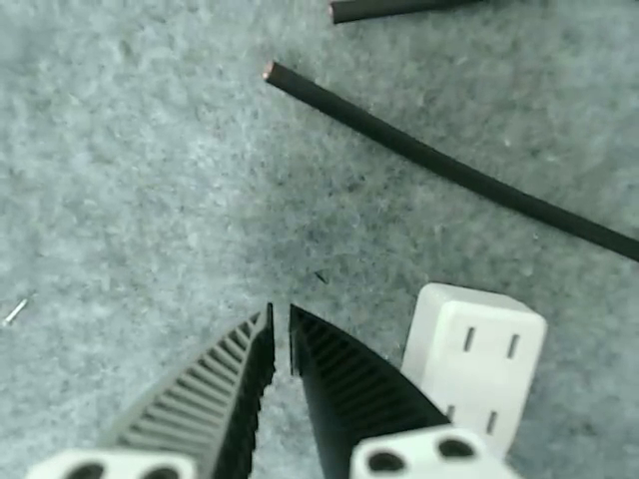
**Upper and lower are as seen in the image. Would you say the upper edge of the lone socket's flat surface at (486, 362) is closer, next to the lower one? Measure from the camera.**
Yes.

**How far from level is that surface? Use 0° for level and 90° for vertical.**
6 degrees.

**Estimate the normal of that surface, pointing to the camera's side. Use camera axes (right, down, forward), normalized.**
(0.06, 0.13, -0.99)

